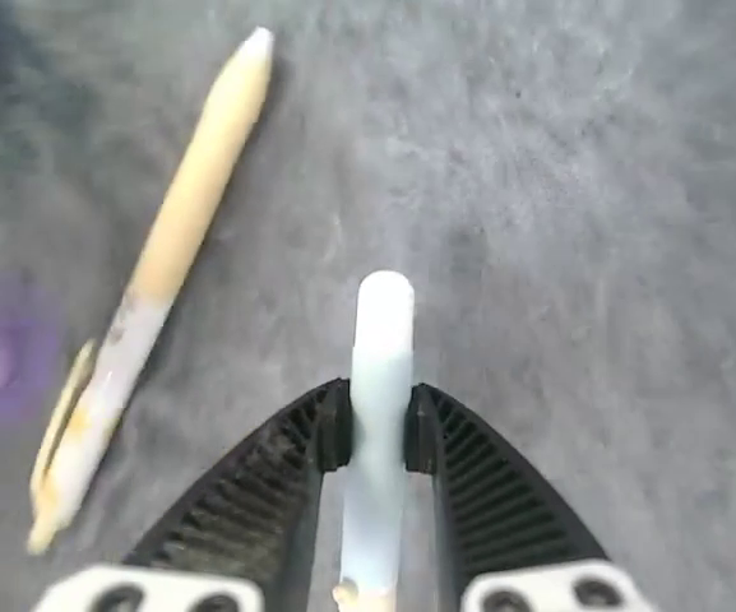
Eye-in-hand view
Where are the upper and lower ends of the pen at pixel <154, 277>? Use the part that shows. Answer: <268, 30> and <30, 552>
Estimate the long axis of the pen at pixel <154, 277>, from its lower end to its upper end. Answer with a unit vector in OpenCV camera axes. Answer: x=0.45, y=-0.88, z=-0.14
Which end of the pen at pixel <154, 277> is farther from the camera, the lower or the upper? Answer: Lower.
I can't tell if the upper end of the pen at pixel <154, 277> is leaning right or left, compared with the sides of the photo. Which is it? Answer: Right.
